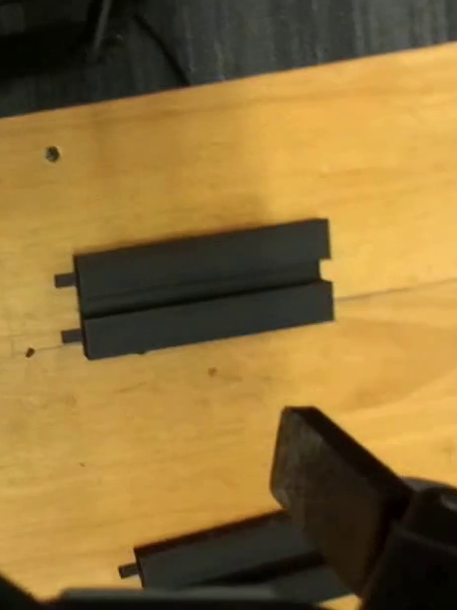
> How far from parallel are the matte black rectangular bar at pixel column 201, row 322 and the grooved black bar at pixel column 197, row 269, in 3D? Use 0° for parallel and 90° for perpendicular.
1°
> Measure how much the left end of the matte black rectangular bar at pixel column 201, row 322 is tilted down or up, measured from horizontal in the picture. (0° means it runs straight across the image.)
10° down
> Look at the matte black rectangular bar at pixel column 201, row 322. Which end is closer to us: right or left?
the left end
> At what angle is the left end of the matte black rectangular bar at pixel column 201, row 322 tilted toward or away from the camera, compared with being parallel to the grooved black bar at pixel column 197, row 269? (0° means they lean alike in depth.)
1° toward the camera
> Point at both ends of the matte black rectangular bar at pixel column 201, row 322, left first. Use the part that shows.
column 83, row 342 and column 334, row 299
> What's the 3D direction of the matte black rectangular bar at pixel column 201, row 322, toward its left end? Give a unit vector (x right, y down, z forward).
(-0.92, 0.16, -0.34)
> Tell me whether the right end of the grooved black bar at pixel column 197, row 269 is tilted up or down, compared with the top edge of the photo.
up
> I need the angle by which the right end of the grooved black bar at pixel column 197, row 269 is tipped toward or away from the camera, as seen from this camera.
18° away from the camera
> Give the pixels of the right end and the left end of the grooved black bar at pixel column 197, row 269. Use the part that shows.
column 331, row 245 and column 77, row 291
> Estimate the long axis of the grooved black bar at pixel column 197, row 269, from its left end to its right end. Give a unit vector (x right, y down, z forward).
(0.93, -0.17, 0.33)
